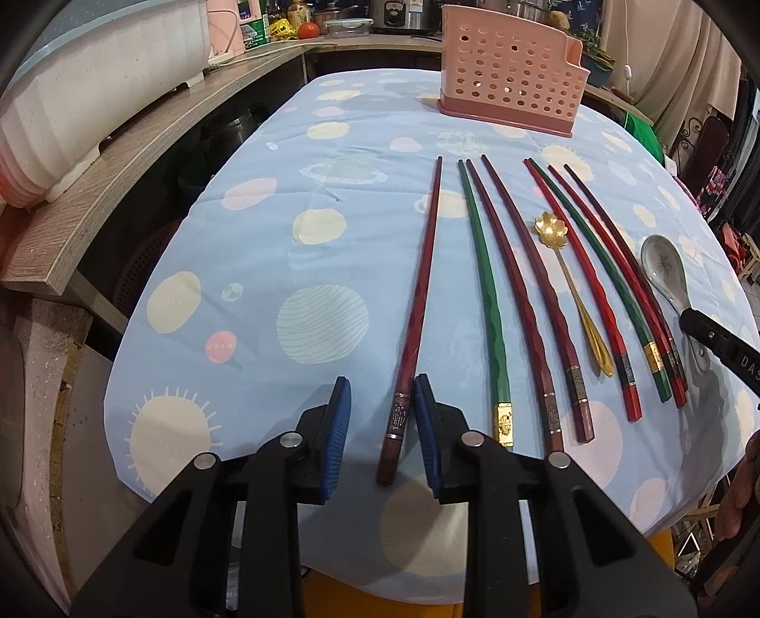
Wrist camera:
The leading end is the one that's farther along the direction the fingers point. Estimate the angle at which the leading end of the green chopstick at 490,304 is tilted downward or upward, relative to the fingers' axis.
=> 44° upward.
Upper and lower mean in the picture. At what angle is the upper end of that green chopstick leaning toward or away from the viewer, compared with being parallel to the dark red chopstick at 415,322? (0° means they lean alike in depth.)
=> 3° toward the viewer.
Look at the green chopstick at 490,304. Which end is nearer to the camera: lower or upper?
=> The lower end.
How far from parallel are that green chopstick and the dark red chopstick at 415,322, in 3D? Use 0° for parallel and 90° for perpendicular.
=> 8°.
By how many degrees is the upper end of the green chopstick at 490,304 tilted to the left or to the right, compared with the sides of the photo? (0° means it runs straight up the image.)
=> 8° to the left.
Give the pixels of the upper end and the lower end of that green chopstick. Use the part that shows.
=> 459,160 and 502,449
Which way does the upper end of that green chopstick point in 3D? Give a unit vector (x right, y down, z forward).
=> [0.07, -0.85, 0.51]
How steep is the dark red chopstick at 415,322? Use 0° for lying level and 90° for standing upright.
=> 0°.
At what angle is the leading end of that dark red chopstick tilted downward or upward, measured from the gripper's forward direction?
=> 43° upward.
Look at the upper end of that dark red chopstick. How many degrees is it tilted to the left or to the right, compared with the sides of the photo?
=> 10° to the right.
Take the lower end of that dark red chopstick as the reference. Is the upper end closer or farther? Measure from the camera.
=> Farther.
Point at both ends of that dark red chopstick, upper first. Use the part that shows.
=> 439,156 and 383,486
